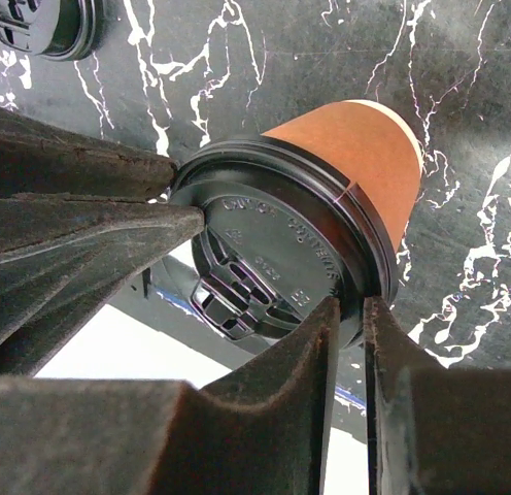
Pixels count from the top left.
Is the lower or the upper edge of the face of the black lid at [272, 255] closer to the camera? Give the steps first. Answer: Normal (right, down, forward): x=-0.53, y=0.55, z=-0.64
Result: Upper
